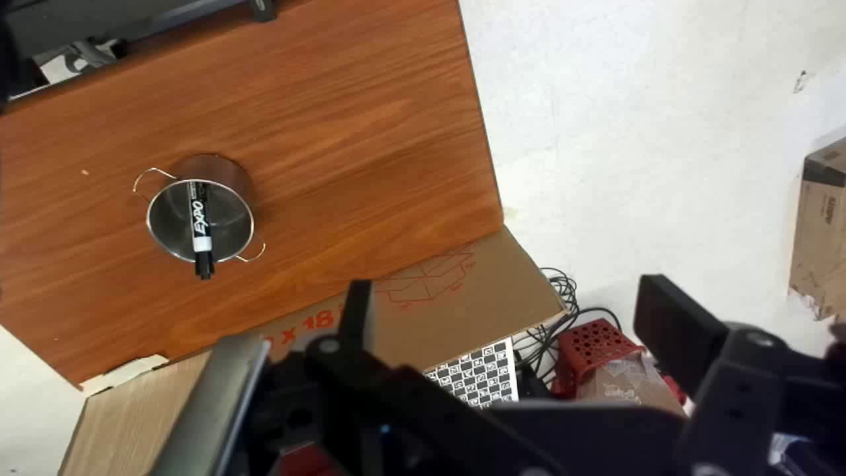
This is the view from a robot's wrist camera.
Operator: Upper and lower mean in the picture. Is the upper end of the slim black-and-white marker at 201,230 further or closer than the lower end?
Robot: further
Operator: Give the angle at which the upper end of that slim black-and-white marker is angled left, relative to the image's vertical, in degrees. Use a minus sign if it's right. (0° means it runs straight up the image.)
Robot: 6
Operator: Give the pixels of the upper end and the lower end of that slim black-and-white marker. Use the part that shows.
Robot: 195,181 and 206,279
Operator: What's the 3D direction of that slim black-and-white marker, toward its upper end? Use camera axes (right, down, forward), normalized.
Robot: x=-0.16, y=-0.98, z=0.13
